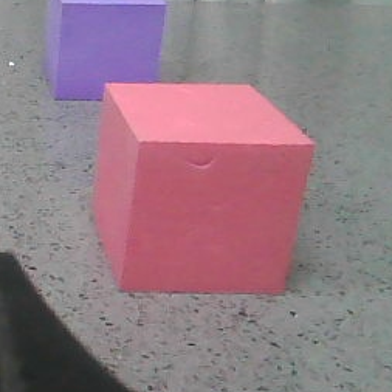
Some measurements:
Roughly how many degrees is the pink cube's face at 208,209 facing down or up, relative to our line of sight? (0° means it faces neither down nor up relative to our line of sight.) Down by 30°
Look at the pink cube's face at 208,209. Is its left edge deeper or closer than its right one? Closer
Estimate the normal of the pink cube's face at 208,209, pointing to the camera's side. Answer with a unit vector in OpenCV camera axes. [0.26, 0.47, -0.85]
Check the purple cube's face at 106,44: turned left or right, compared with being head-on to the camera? Right
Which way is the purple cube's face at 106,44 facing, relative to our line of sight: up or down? Down
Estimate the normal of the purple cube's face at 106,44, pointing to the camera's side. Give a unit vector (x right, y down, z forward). [0.27, 0.48, -0.83]
